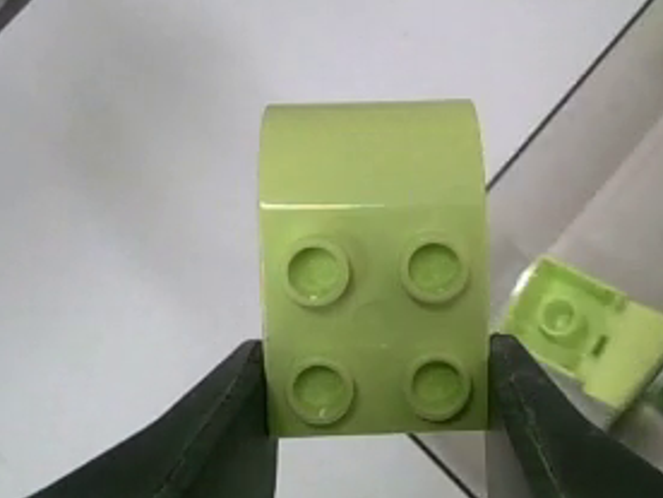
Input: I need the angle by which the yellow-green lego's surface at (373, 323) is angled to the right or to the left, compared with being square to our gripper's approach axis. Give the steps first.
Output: Normal (right, down, forward): [-0.05, 0.11, -0.99]
Fingers: [0.05, -0.78, 0.63]
Result: To the right by 4°.
